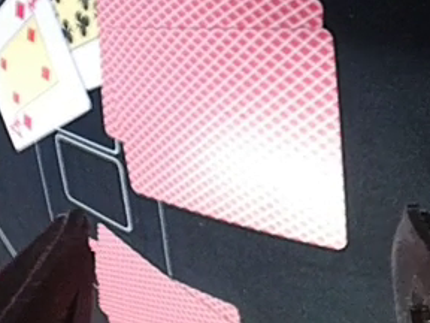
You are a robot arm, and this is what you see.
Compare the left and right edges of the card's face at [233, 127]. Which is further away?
left

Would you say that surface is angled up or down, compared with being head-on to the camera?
down

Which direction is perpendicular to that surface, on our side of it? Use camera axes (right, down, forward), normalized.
x=-0.64, y=0.38, z=-0.67

